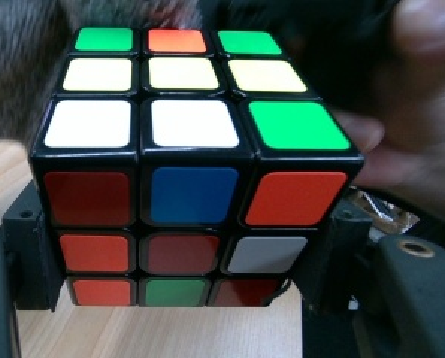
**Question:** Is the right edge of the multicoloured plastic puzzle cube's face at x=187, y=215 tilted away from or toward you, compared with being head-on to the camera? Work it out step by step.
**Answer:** Normal (right, down, forward): x=0.18, y=0.67, z=-0.72
Result: Away.

